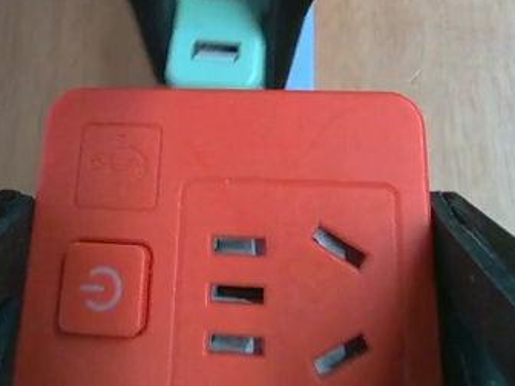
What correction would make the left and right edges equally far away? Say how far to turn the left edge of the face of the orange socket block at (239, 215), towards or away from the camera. Turn it towards the camera by 5 degrees.
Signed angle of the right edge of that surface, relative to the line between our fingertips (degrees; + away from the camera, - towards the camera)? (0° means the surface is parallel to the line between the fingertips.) -6
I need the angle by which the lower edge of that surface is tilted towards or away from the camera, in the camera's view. Towards the camera by 2 degrees.
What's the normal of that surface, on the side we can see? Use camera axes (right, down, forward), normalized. x=-0.05, y=-0.07, z=-1.00
